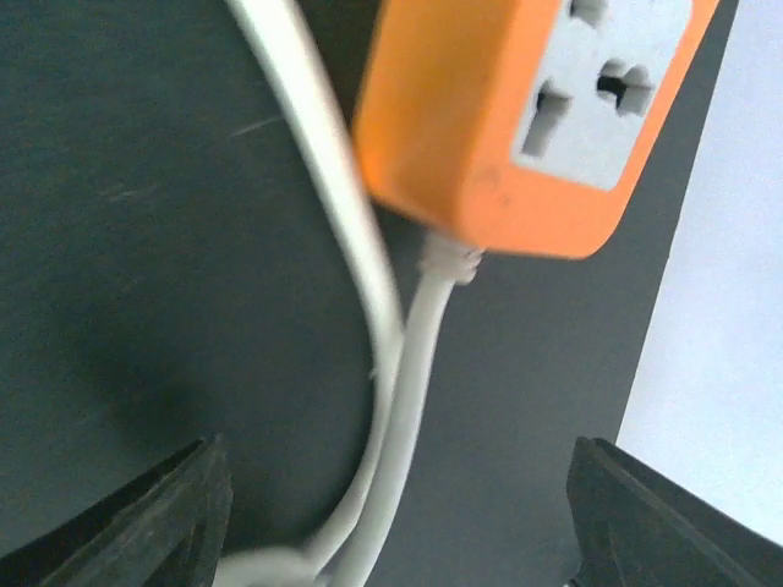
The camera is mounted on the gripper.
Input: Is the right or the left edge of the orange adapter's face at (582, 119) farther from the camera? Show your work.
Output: Normal (right, down, forward): [0.50, 0.47, -0.73]
Result: Right.
